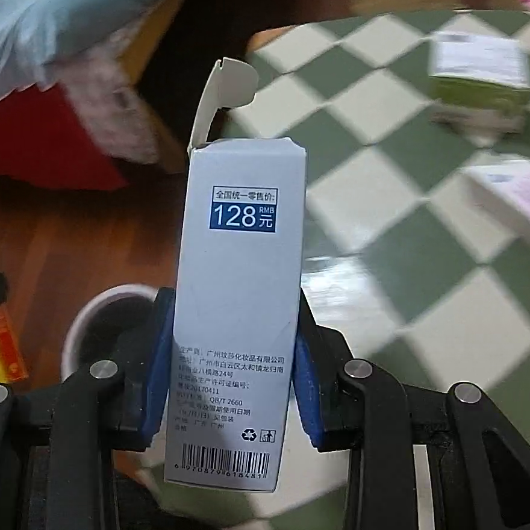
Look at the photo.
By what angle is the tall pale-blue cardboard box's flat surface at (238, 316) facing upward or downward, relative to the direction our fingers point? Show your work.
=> Normal (right, down, forward): x=-0.07, y=-0.10, z=-0.99
Fingers: x=-0.08, y=-0.41, z=0.91
Result: upward by 30°
